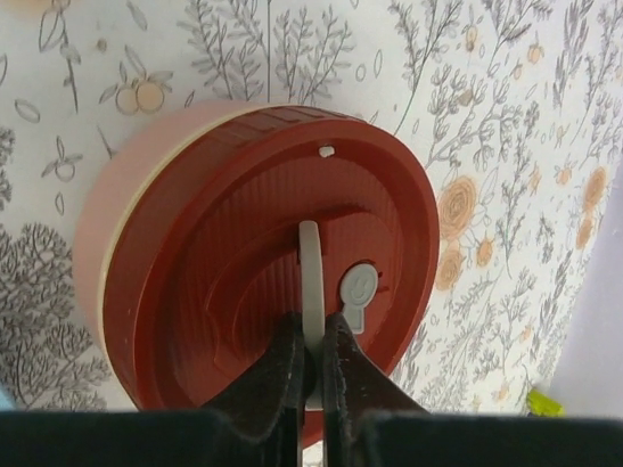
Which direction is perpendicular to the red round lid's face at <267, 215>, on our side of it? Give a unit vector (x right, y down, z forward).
(0.53, 0.29, -0.80)
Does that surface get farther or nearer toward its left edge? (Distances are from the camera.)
Nearer.
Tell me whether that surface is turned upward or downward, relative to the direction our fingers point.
Up.
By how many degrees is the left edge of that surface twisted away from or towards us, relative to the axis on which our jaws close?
Towards by 33 degrees.
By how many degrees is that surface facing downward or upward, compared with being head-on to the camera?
Down by 17 degrees.
